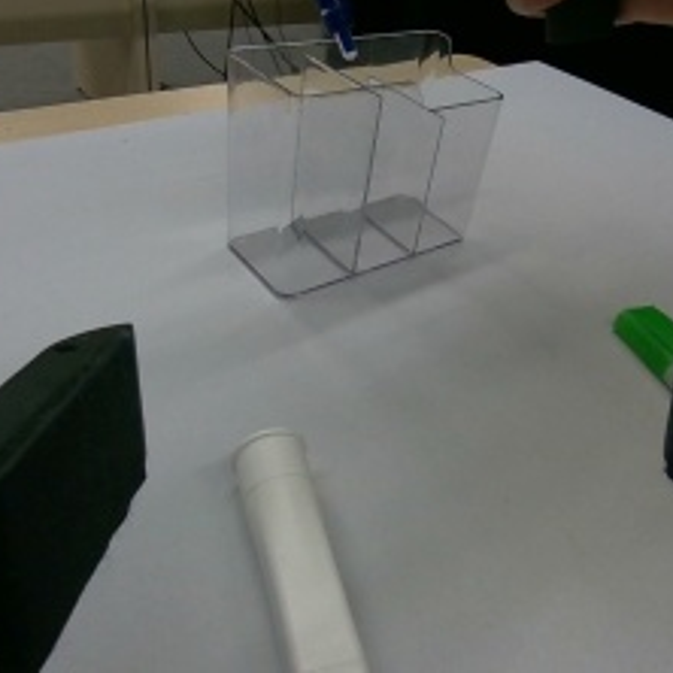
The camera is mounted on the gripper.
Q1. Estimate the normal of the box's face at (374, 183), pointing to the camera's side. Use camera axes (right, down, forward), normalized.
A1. [0.57, 0.61, -0.56]

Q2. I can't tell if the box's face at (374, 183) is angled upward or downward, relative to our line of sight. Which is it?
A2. downward

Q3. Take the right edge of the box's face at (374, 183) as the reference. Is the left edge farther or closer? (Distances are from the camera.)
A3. closer

